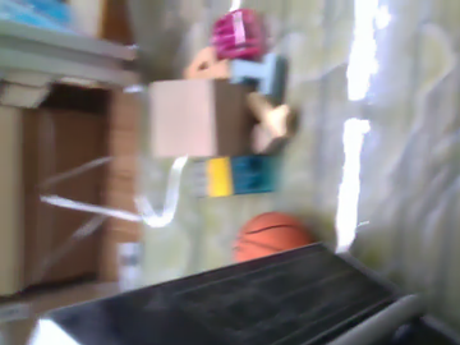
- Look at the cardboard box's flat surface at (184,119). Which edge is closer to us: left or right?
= right
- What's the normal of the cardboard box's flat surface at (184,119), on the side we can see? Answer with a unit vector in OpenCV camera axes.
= (-0.60, 0.03, -0.80)
